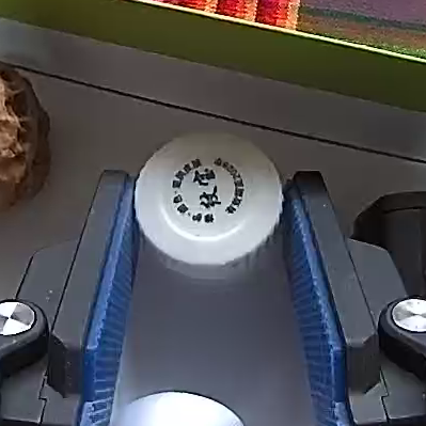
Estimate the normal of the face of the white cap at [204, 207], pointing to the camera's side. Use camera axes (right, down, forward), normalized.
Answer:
x=-0.06, y=-0.33, z=-0.94
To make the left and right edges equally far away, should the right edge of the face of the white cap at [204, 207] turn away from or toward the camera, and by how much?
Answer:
Turn it away from the camera by 5 deg
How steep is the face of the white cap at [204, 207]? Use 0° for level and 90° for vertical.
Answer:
3 deg
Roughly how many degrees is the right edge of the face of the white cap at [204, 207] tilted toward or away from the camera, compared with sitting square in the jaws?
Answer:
Toward by 5 deg
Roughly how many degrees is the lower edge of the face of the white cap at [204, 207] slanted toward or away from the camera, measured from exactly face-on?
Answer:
Toward by 20 deg
